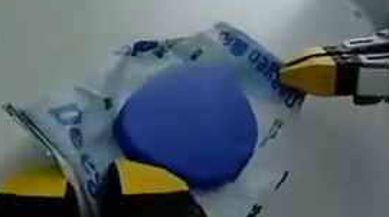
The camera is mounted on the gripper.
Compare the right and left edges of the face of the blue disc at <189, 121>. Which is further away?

Right

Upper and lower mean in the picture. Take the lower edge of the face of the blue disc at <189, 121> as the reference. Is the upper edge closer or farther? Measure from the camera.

Farther

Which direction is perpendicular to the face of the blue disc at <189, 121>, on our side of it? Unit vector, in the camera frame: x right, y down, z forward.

[0.53, -0.53, -0.66]

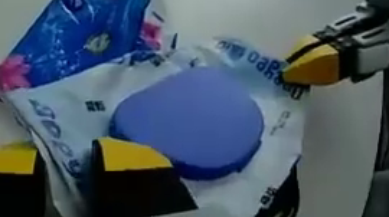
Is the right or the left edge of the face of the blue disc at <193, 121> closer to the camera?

Left

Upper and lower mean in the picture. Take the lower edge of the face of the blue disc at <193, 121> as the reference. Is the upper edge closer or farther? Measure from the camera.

Farther

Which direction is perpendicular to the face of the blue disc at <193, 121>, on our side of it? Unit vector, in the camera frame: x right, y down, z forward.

[0.44, -0.61, -0.66]

